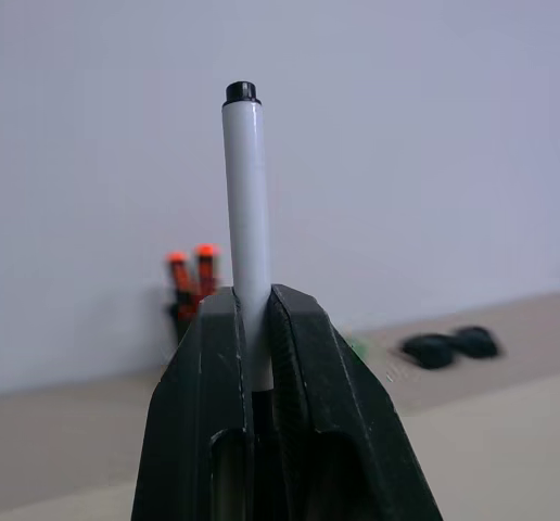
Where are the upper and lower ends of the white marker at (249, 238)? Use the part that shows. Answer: (239, 81) and (257, 391)
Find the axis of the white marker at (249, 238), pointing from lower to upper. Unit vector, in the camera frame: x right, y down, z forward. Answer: x=-0.06, y=-1.00, z=0.07
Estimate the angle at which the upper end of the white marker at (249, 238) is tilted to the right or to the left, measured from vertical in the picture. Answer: Left by 3°.
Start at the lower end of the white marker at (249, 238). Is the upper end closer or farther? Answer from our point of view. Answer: Farther.
